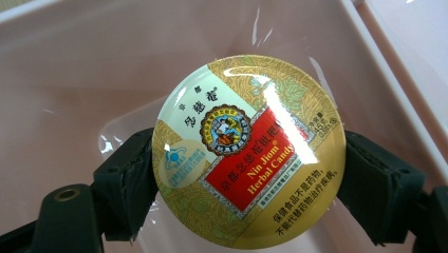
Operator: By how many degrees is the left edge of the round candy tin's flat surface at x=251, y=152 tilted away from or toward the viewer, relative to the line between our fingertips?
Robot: 0 degrees
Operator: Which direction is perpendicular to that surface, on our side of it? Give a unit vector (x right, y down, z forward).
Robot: (0.02, 0.01, -1.00)
